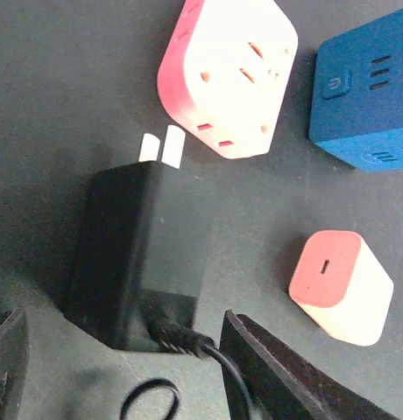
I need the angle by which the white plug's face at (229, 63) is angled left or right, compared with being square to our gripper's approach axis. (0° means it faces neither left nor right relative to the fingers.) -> right by 35 degrees
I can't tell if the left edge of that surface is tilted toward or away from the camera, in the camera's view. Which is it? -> toward
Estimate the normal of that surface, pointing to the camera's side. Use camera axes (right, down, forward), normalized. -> (0.70, 0.01, -0.71)
